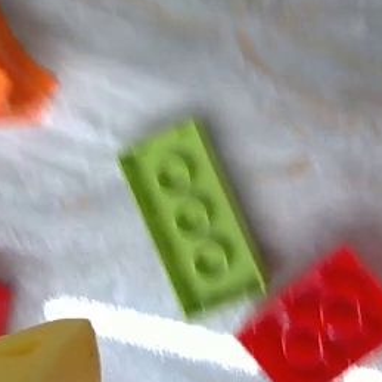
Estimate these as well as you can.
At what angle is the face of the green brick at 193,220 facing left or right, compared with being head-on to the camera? 18° left.
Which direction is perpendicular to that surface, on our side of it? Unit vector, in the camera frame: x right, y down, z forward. (-0.31, 0.14, -0.94)
